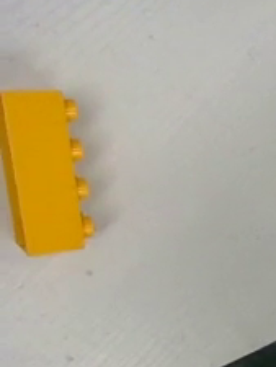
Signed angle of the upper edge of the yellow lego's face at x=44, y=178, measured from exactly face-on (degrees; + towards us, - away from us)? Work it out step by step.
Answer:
Normal (right, down, forward): (0.25, 0.10, -0.96)
Result: 6
